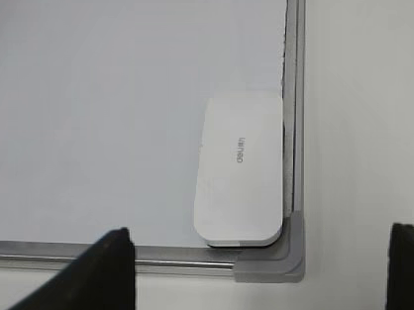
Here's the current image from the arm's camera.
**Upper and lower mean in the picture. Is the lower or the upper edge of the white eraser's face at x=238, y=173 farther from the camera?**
The upper edge

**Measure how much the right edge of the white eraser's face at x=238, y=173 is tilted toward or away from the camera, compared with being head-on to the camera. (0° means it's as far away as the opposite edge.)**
Toward the camera by 7 degrees

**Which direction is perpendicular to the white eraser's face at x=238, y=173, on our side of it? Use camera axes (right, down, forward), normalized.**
x=-0.16, y=-0.60, z=-0.78

